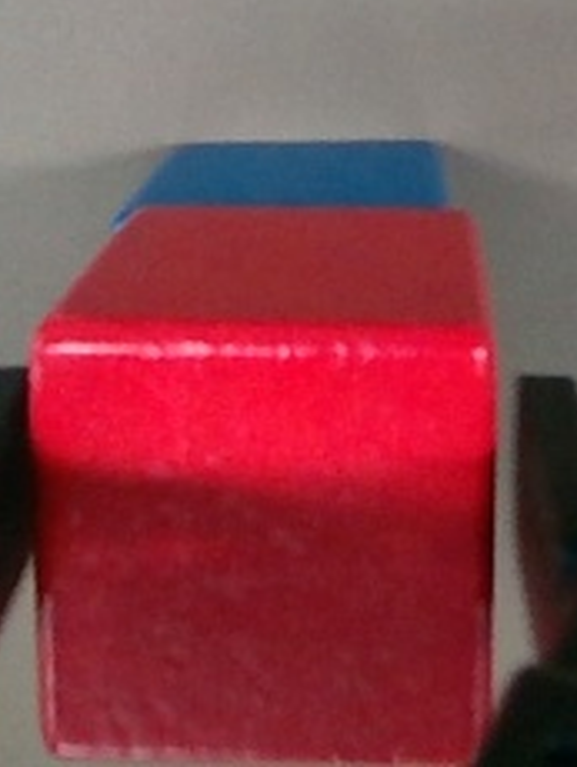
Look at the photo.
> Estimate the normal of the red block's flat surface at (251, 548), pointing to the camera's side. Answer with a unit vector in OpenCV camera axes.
x=-0.09, y=0.34, z=-0.94
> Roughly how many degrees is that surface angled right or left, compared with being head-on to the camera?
left by 7 degrees
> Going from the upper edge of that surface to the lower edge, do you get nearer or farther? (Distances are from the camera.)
farther
